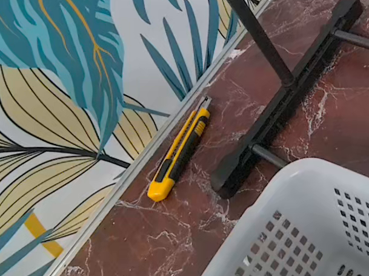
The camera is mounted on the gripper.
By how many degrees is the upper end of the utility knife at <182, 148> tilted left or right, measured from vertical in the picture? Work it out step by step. Ends: upper <210, 99>; lower <151, 200>
Result: right by 30°
